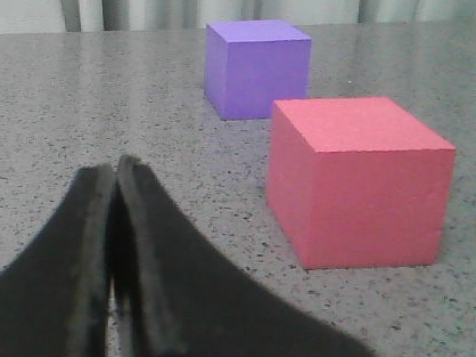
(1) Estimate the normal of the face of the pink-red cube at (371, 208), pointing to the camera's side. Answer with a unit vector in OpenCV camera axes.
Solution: (0.19, 0.49, -0.85)
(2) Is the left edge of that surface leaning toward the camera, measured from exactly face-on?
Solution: Yes
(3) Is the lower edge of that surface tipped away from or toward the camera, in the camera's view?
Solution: Away from the camera
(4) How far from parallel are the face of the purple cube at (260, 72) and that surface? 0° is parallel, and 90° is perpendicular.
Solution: 4 deg
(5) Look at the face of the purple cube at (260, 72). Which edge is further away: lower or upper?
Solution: The lower edge
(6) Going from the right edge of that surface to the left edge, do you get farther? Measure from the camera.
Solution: No
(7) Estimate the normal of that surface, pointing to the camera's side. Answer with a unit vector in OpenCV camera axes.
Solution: (0.26, 0.50, -0.82)
